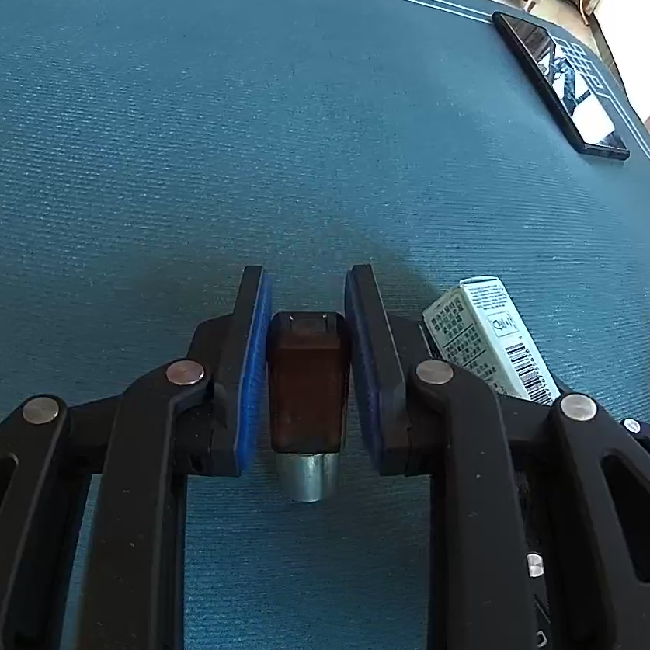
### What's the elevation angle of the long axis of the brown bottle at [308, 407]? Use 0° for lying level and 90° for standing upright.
41 deg

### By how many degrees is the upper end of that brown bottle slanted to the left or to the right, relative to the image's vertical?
1 deg to the left

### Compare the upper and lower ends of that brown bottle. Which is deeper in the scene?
the lower end

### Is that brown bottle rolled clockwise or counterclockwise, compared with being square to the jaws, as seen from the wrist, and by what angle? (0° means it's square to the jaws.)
1 deg counterclockwise

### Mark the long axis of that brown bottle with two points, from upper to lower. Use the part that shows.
[307, 311] and [310, 502]

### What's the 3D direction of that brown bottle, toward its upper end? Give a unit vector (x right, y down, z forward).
[-0.01, -0.93, -0.37]

